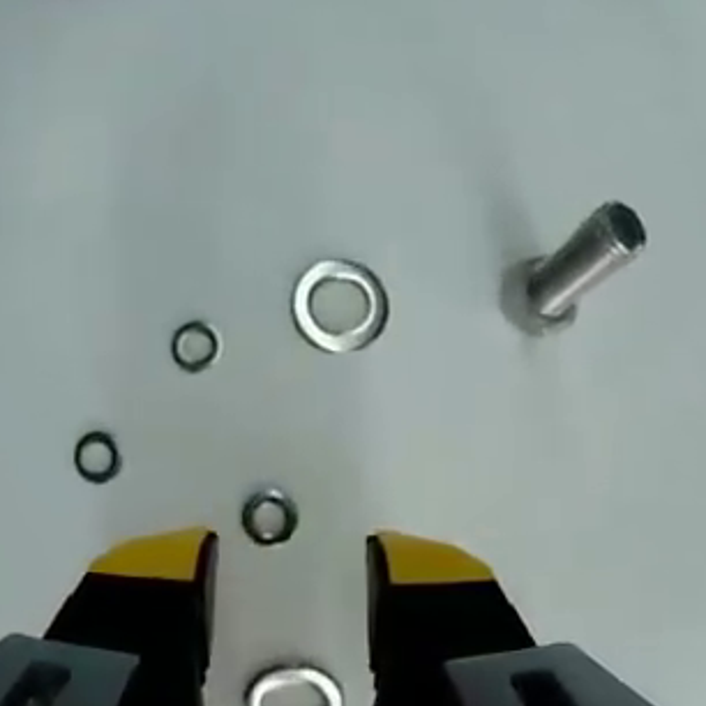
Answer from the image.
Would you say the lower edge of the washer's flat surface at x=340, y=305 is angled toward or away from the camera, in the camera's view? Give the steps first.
Normal (right, down, forward): [0.15, -0.24, -0.96]
Result: Toward the camera.

